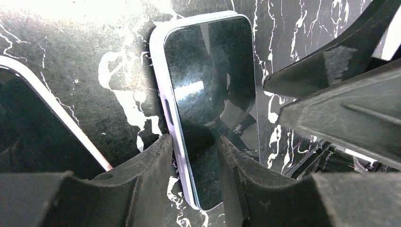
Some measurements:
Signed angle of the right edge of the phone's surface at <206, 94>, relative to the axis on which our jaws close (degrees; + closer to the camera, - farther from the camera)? -34
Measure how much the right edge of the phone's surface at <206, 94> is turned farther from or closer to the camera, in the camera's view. farther by 38°
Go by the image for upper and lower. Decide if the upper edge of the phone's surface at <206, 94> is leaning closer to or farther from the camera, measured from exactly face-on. closer
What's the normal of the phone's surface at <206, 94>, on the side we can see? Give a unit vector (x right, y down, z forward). (0.58, 0.26, -0.77)
